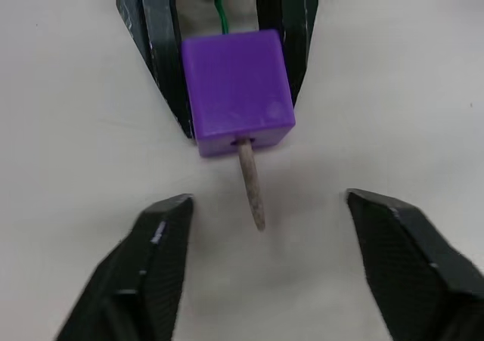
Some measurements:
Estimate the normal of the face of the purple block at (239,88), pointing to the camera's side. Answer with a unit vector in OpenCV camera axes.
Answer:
x=0.08, y=-0.13, z=-0.99
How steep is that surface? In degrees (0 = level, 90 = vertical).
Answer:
3°
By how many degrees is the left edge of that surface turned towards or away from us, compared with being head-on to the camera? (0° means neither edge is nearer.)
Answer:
4° towards
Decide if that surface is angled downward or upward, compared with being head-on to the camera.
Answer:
up
